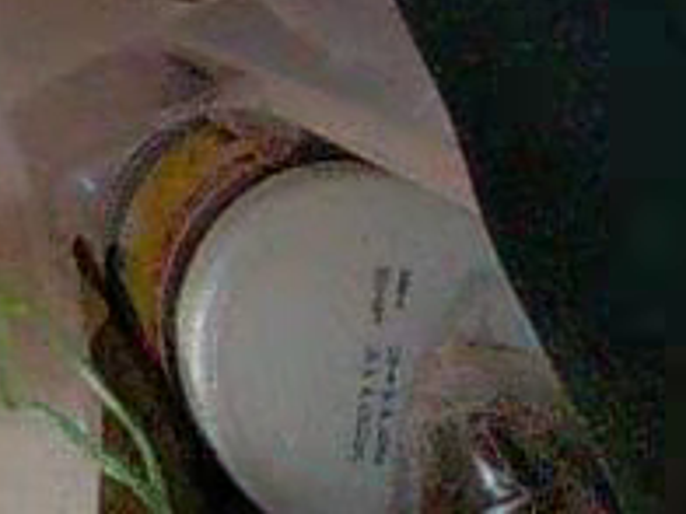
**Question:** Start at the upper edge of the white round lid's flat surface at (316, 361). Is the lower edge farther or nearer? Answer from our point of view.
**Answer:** farther

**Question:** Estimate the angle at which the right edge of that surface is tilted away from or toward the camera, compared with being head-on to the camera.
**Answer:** toward by 6°

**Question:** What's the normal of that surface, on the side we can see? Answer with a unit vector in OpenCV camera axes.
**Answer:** (-0.09, 0.08, -0.99)

